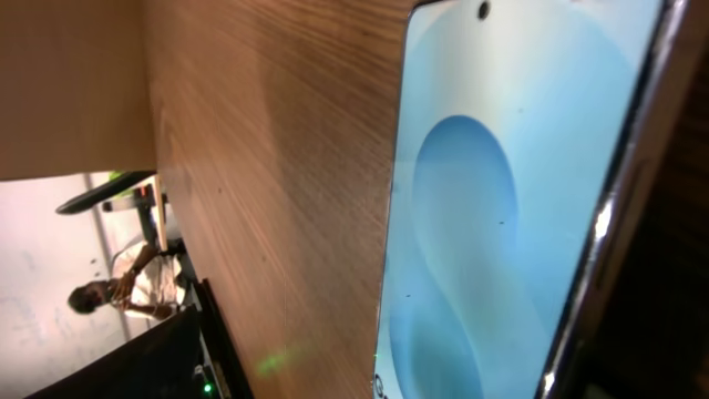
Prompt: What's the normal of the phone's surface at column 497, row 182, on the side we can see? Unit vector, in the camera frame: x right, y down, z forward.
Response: x=-0.85, y=0.14, z=-0.51

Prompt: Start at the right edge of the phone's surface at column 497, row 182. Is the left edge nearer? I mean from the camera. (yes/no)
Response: no

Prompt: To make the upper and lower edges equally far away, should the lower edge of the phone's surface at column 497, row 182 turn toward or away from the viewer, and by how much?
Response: turn it toward the viewer by 8°

